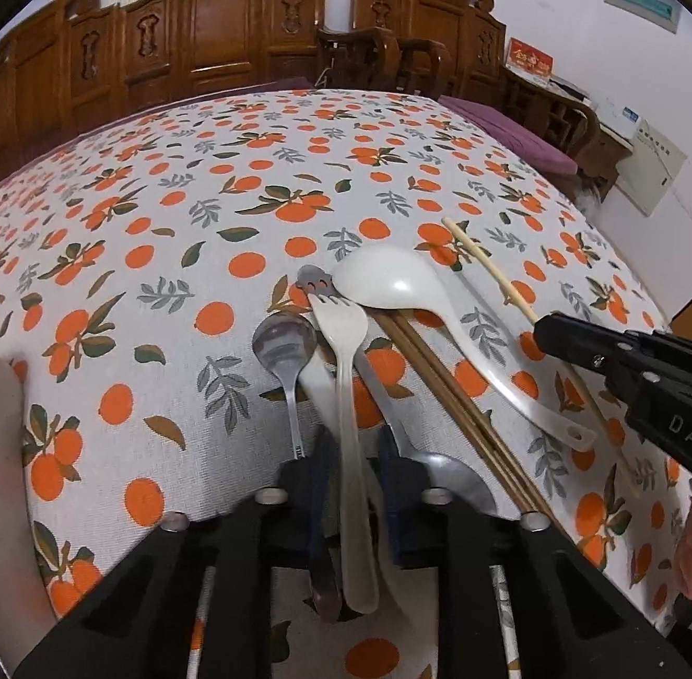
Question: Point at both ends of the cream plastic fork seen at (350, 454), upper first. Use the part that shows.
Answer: (339, 292) and (363, 613)

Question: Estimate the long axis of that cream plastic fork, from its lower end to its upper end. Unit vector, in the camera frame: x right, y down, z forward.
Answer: (-0.06, -0.88, 0.46)

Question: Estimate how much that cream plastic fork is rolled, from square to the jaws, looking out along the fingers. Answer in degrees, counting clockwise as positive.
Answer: -6

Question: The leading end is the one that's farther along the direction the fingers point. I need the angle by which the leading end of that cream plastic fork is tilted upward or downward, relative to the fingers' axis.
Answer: up by 50 degrees

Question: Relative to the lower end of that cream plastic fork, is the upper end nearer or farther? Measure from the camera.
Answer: farther

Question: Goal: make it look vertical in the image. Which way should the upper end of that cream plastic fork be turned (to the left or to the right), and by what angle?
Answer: turn it right by 4 degrees

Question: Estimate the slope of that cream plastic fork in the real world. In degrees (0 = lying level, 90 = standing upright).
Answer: 5 degrees

